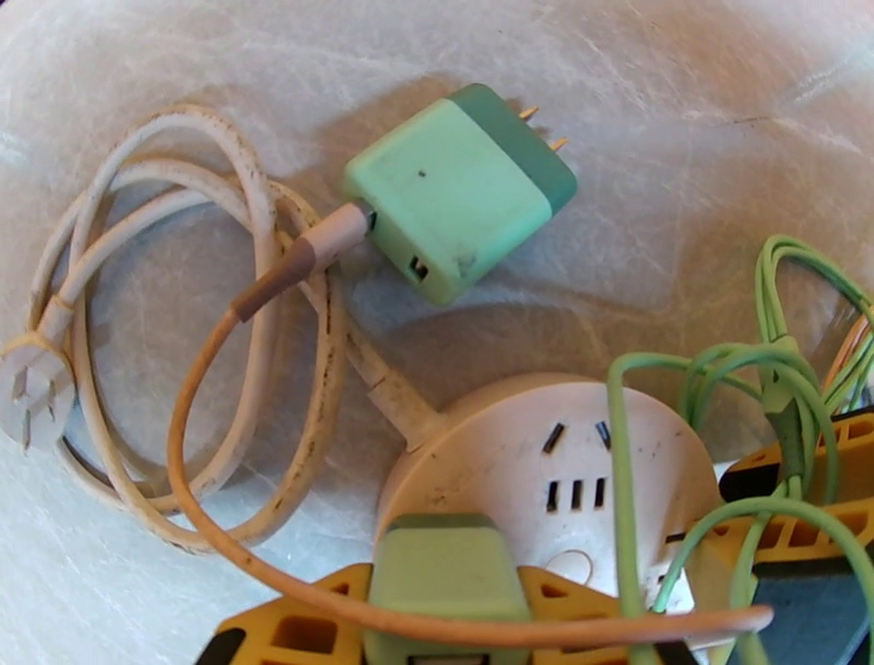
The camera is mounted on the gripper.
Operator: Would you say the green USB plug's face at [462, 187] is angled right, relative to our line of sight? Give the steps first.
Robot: Normal (right, down, forward): x=0.12, y=-0.05, z=-0.99
Result: Yes
